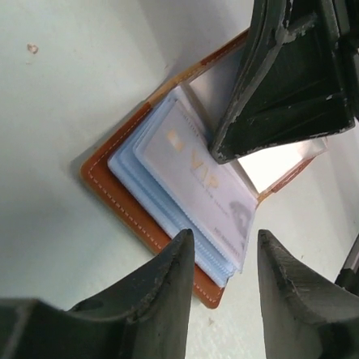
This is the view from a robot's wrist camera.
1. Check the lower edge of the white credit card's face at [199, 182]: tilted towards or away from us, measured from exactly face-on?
towards
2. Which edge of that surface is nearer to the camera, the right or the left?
left
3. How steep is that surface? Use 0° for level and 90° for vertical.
8 degrees
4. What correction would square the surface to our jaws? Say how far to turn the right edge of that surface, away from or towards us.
turn it towards us by 53 degrees
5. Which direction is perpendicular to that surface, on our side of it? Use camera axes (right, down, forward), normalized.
(0.71, -0.26, -0.66)
